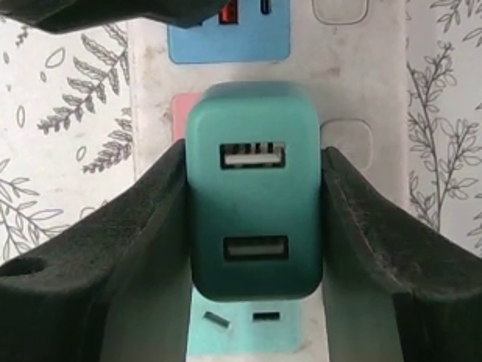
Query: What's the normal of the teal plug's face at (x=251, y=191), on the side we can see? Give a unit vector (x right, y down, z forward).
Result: x=-0.06, y=0.16, z=-0.98
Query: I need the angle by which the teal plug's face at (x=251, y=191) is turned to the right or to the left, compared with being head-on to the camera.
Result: to the left by 2 degrees
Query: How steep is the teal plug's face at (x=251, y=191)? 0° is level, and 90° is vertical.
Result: 4 degrees
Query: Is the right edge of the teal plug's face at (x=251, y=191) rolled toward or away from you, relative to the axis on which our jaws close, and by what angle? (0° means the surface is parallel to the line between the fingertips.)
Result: toward me by 1 degree
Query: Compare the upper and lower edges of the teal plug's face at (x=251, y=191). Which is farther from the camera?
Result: the lower edge
